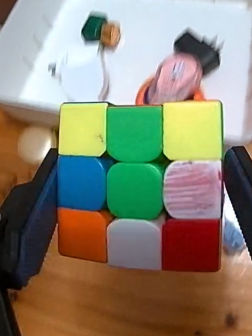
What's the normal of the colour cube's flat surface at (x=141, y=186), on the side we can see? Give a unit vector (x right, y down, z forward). x=-0.24, y=0.00, z=-0.97
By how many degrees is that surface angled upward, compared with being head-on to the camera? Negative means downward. -3
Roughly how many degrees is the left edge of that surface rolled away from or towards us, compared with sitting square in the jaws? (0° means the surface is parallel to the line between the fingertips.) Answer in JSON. {"direction": "away", "degrees": 10}
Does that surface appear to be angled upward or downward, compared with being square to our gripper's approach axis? up
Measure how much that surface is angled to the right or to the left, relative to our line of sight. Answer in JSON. {"direction": "left", "degrees": 11}
